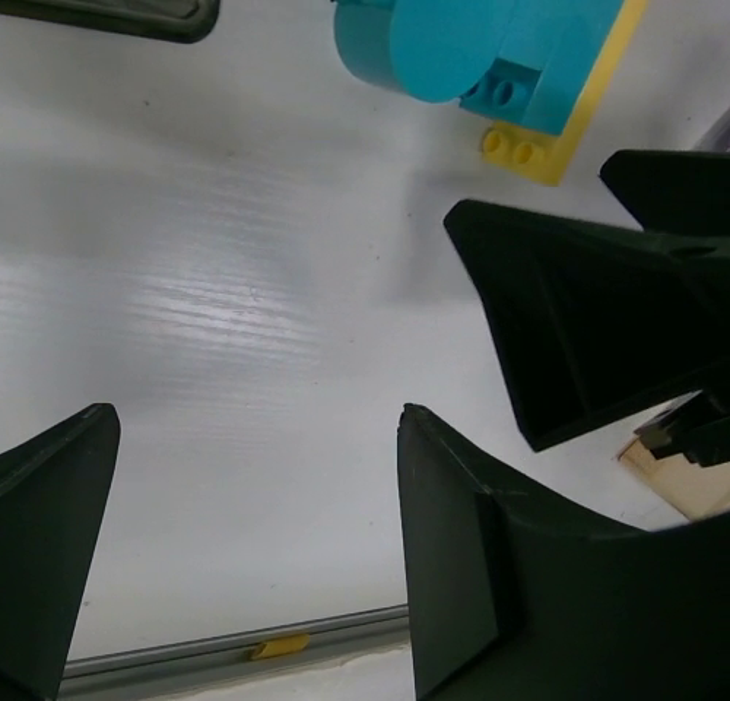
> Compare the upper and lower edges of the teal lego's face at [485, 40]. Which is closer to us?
upper
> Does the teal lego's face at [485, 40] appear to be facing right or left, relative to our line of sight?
right
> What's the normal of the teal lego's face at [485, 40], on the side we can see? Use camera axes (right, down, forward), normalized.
[0.49, 0.55, -0.68]
